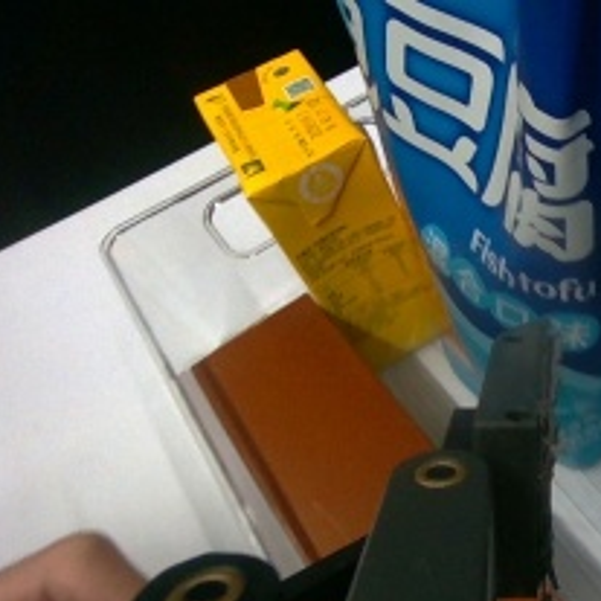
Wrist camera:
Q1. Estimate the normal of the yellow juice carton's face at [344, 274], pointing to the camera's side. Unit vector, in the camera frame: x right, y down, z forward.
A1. x=0.31, y=0.62, z=-0.72

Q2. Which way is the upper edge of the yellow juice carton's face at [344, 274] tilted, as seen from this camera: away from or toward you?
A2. toward

